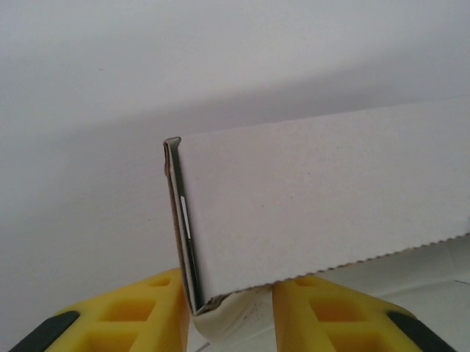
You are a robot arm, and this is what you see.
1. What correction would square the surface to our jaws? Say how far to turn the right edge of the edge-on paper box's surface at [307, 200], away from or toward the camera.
turn it toward the camera by 3°
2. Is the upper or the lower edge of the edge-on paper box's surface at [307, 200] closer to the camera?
the lower edge
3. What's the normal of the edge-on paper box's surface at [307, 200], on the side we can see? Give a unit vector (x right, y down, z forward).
(0.04, -0.48, -0.88)
